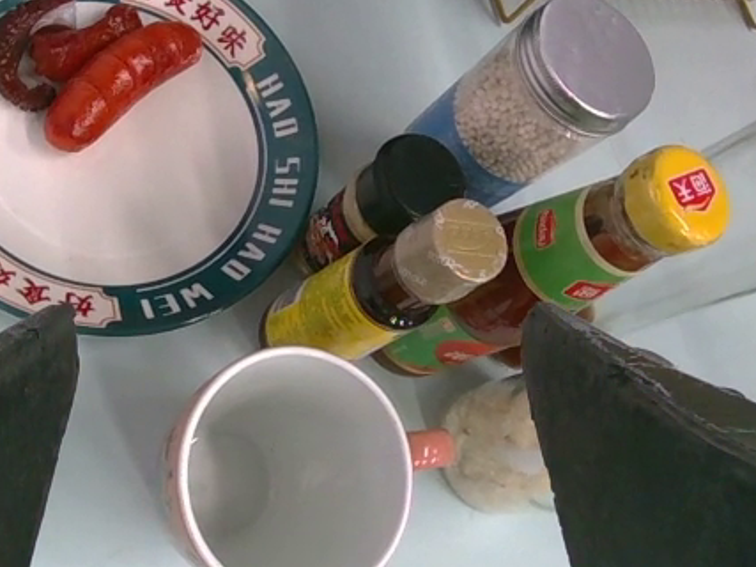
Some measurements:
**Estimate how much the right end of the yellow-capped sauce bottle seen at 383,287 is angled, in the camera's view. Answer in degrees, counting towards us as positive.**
55

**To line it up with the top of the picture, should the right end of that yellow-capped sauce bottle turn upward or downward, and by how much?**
turn it down by 28°

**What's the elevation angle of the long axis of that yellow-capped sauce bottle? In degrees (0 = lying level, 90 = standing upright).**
83°

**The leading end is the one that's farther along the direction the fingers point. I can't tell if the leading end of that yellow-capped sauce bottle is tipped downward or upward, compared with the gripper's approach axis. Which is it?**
down

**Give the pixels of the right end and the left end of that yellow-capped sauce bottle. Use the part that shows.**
500,224 and 267,349

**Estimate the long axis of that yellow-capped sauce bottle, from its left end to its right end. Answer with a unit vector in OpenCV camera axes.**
x=0.53, y=-0.29, z=-0.79

